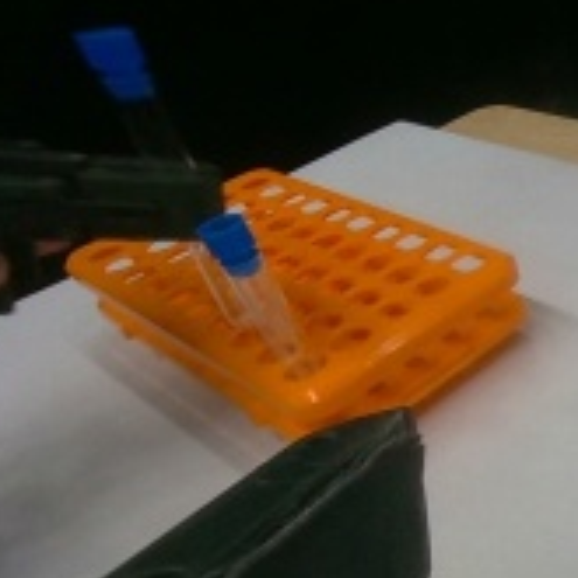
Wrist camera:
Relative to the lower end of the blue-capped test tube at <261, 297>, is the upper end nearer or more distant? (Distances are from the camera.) Nearer.
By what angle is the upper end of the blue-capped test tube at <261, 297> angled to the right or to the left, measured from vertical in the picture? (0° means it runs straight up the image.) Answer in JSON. {"direction": "left", "degrees": 27}
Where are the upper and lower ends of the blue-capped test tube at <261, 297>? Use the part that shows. <218, 215> and <300, 374>
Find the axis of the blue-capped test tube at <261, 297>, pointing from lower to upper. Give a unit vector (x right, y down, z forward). [-0.30, -0.75, -0.59]
